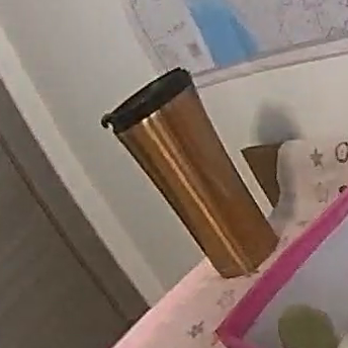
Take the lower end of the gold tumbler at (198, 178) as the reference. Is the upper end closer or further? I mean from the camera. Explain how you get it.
Ends: upper (142, 87); lower (258, 269)
Axis, lower to upper (right, down, forward): (-0.55, -0.79, -0.27)
Result: closer

